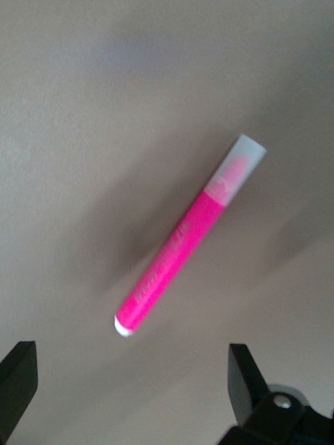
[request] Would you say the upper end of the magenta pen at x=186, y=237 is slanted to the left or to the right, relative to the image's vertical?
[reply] To the right.
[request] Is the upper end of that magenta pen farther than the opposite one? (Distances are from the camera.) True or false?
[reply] False.
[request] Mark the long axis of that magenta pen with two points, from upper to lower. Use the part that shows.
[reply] x=254, y=141 and x=118, y=332
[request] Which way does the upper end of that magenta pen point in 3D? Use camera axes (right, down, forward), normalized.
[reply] [0.55, -0.80, -0.23]
